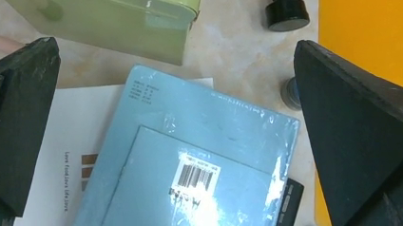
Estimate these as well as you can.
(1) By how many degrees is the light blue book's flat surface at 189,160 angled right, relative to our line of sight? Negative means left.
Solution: 4
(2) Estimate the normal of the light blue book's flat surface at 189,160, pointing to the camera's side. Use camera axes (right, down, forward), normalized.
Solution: x=0.09, y=-0.09, z=-0.99
